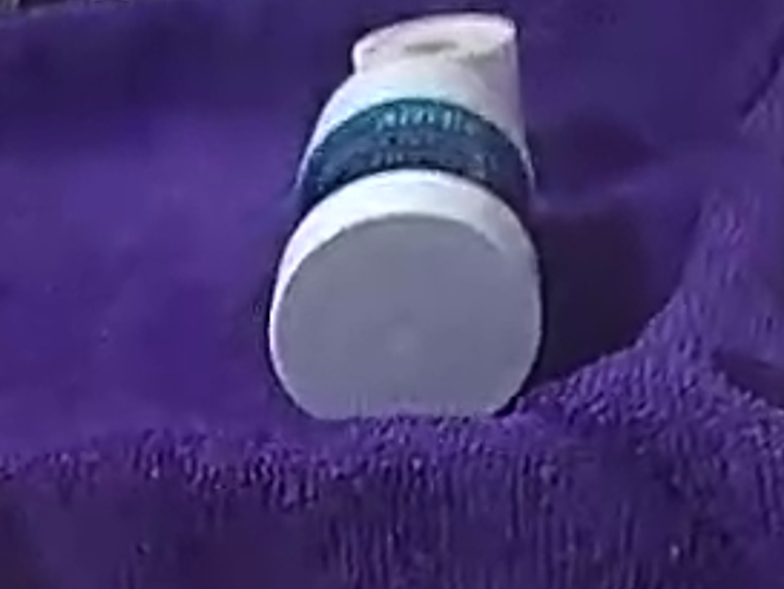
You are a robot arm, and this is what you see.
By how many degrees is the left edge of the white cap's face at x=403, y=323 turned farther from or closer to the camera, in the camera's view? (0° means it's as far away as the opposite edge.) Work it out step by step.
Normal (right, down, forward): (-0.08, 0.36, -0.93)
Result: Farther by 5 degrees
